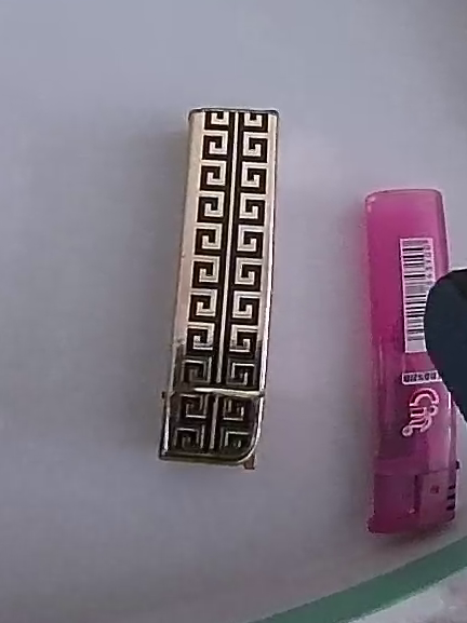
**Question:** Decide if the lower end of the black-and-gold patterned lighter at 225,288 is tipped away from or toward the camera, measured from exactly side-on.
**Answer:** toward

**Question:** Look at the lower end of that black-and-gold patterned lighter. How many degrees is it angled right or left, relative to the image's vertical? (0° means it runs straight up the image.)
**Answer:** left by 3 degrees

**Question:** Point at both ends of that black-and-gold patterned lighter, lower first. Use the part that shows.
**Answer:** 212,465 and 233,108

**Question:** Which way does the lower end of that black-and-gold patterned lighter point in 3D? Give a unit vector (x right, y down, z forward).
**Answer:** [-0.05, 0.99, -0.12]

